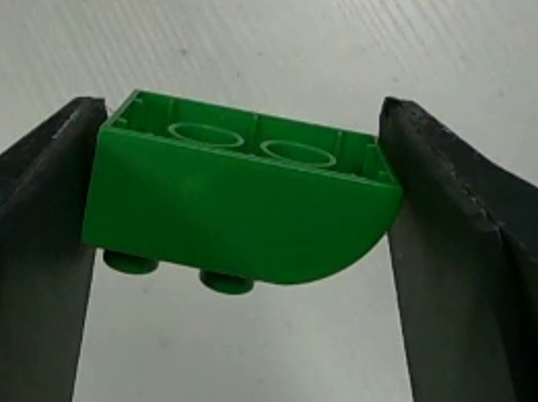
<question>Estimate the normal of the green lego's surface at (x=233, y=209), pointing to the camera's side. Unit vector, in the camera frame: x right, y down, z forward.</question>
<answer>[-0.04, 0.38, -0.92]</answer>
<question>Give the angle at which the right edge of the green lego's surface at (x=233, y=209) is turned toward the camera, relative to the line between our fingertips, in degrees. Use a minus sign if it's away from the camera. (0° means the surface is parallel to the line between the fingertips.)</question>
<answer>3</answer>
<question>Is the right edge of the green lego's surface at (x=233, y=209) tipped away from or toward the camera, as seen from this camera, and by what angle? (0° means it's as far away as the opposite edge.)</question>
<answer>5 degrees toward the camera</answer>
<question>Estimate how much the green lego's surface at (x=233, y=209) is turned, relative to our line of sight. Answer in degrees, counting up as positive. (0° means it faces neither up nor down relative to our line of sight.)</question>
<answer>-23</answer>
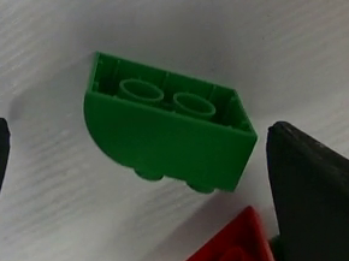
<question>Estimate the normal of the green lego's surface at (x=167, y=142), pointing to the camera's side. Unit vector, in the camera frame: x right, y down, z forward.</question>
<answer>[0.07, 0.48, -0.87]</answer>
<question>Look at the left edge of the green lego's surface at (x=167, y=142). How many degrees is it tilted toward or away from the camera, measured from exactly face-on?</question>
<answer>4 degrees toward the camera</answer>
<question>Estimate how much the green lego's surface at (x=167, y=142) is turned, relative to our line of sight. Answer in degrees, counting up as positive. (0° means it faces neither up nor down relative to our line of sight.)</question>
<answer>-30</answer>
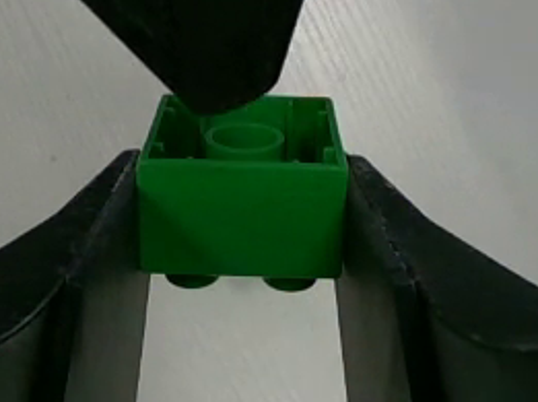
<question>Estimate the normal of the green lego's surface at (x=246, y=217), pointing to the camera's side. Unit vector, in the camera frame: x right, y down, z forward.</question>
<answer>[-0.01, 0.44, -0.90]</answer>
